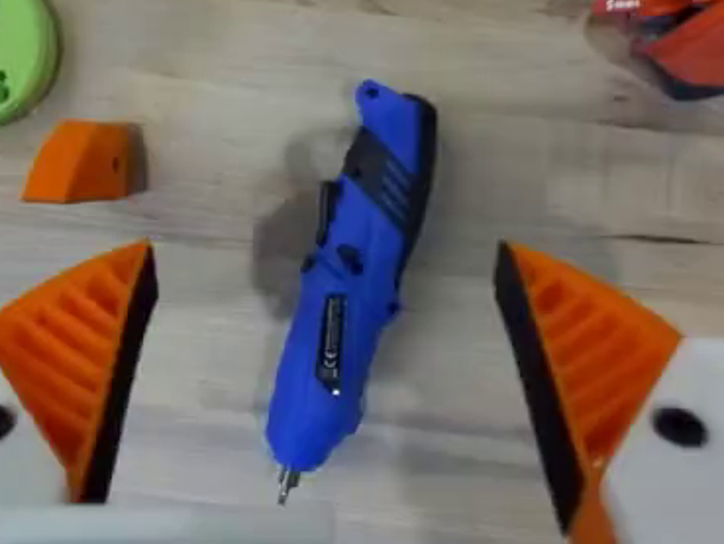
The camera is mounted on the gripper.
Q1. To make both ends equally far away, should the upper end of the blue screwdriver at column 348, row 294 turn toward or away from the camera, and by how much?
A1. turn it 7° away from the camera

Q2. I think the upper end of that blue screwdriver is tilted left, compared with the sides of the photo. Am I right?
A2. nope

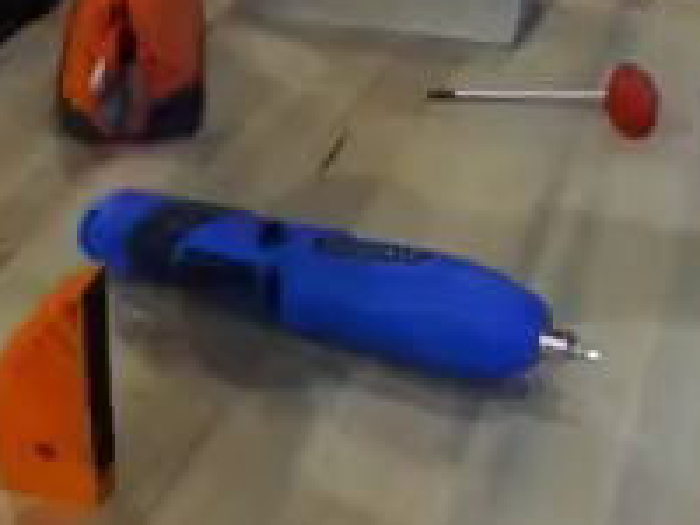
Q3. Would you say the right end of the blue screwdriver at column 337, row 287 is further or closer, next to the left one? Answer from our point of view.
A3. closer

